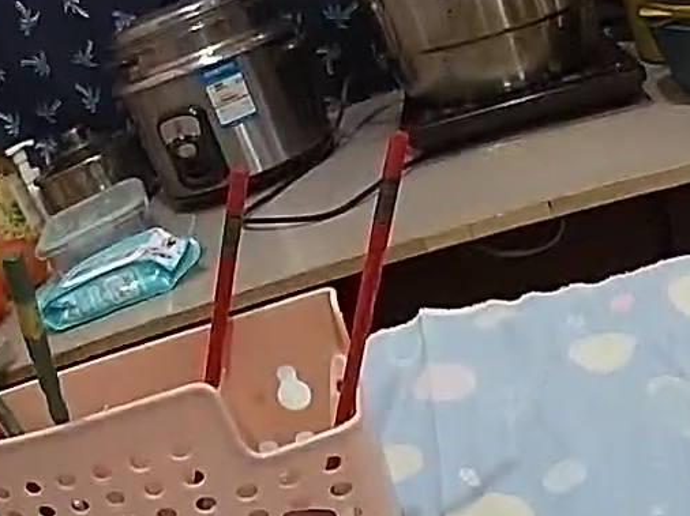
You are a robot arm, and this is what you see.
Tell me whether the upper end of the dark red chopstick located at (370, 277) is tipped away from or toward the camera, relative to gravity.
away
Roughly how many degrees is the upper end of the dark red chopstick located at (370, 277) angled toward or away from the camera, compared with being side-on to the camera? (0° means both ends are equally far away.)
toward by 8 degrees
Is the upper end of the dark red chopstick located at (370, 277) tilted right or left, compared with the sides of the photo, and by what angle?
right by 11 degrees
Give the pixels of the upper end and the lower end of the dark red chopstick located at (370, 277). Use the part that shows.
(399, 130) and (341, 425)
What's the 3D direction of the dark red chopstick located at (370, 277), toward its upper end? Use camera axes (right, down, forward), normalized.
(0.19, -0.98, -0.12)
